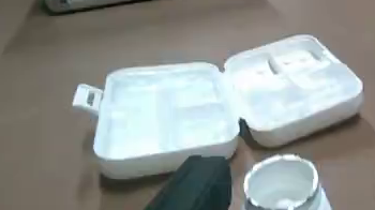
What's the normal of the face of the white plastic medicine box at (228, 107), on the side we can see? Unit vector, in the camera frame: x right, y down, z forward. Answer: x=-0.19, y=-0.85, z=-0.48
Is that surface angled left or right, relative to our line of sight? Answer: left
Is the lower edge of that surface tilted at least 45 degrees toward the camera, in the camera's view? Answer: yes
